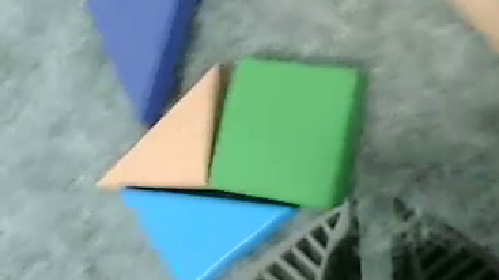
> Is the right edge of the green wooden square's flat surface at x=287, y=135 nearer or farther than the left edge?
nearer
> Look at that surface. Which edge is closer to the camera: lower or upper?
the lower edge
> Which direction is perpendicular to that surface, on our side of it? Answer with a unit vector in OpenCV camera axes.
[-0.48, -0.19, -0.86]
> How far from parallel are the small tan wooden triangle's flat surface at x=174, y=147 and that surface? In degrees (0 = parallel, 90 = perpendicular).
6 degrees
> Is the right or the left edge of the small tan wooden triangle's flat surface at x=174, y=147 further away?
the left edge
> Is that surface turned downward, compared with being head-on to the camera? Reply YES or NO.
NO
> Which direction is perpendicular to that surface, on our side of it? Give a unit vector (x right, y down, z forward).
[-0.54, -0.25, -0.80]
